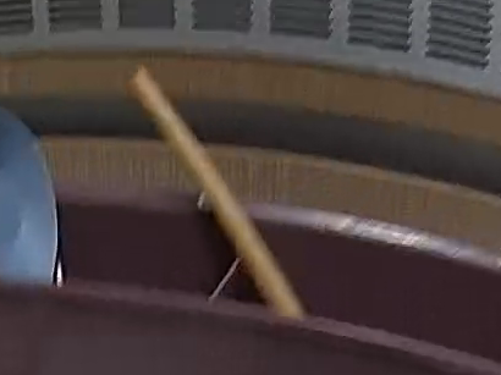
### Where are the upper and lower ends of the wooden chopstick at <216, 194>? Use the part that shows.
<132, 71> and <292, 322>

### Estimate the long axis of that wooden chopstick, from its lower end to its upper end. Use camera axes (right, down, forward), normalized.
[-0.49, -0.83, 0.26]

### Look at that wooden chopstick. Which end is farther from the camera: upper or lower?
Upper.

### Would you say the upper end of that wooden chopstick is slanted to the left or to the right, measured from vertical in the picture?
Left.

